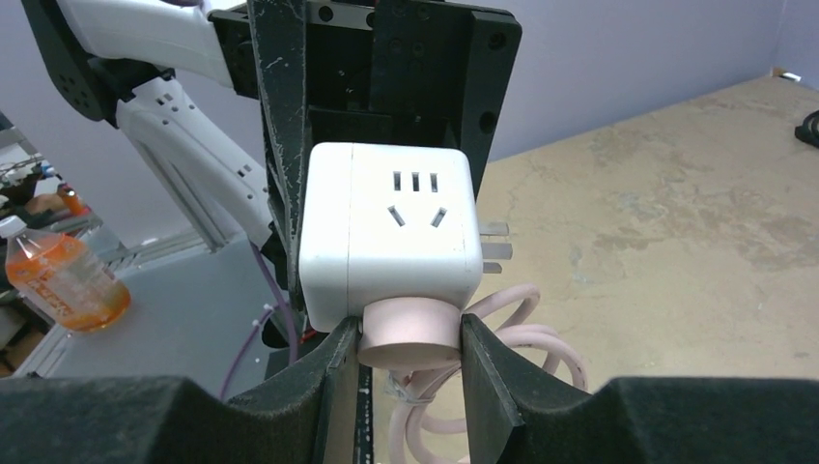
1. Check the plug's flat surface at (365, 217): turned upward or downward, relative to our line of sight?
up
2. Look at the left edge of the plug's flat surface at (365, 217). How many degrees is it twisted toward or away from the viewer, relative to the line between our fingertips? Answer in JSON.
{"direction": "toward", "degrees": 9}
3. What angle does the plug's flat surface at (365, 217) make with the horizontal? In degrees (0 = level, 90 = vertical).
37°
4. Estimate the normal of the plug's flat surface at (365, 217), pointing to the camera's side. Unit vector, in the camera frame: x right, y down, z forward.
x=0.14, y=-0.45, z=-0.88
